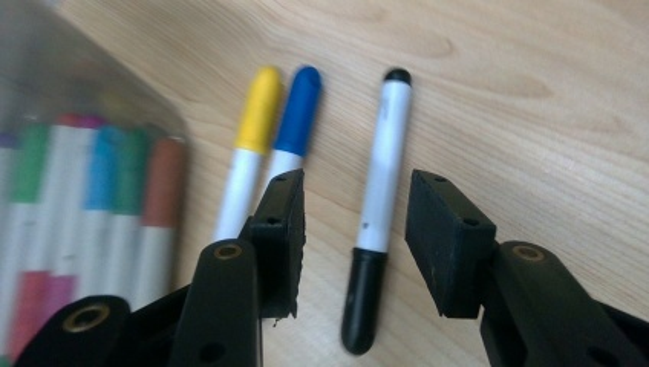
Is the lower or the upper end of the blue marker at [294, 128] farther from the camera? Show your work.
Ends: upper [311, 67]; lower [278, 187]
Axis, lower to upper (right, down, forward): x=0.25, y=-0.96, z=0.08
Result: the upper end
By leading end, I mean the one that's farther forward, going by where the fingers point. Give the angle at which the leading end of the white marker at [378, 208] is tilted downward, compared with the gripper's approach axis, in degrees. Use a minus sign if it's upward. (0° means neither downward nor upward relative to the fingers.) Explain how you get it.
Ends: upper [402, 69]; lower [353, 353]
Axis, lower to upper (right, down, forward): x=0.19, y=-0.98, z=0.11
Fingers: x=-0.01, y=-0.31, z=0.95
Result: -65
